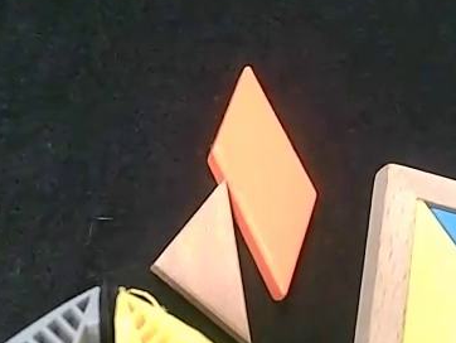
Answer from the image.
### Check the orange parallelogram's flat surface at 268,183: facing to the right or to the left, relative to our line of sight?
to the right

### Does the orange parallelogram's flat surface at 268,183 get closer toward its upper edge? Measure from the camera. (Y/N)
N

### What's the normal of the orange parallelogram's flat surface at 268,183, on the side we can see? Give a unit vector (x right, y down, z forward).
[0.31, -0.38, -0.87]

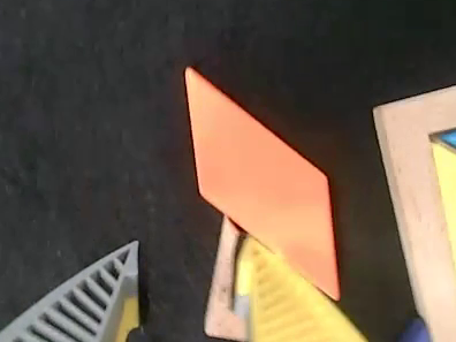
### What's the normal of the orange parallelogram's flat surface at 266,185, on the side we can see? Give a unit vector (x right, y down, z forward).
[0.03, 0.11, -0.99]

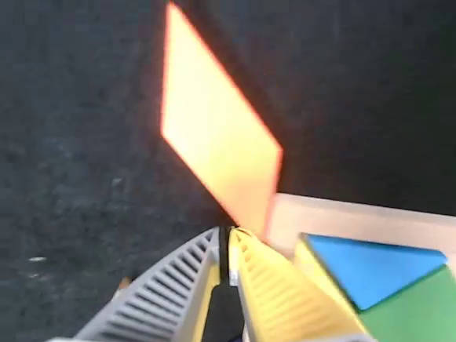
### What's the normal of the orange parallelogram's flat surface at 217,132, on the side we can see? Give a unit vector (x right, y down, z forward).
[-0.05, 0.26, -0.96]

